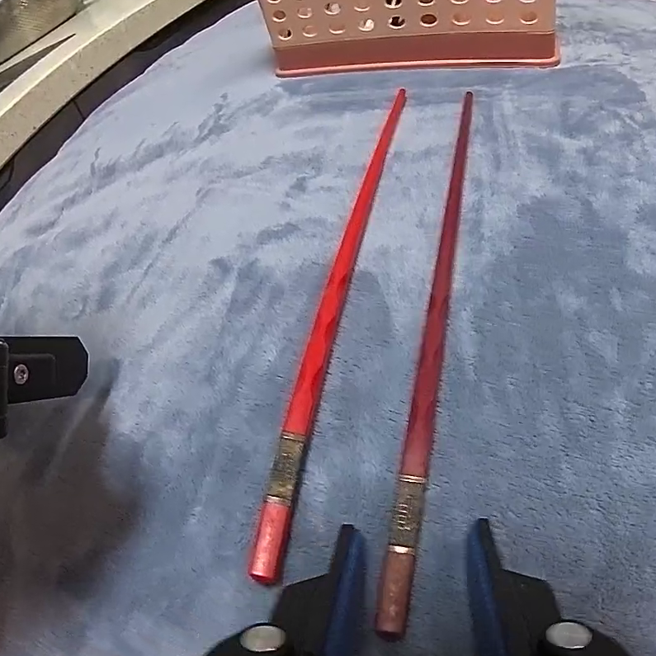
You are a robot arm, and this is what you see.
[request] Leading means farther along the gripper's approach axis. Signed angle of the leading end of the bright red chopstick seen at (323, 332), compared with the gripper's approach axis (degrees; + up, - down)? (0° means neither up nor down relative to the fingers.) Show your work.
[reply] Ends: upper (404, 89); lower (261, 583)
Axis, lower to upper (right, down, forward): [0.22, -0.78, 0.59]
Fingers: [0.17, -0.09, 0.98]
Result: 46
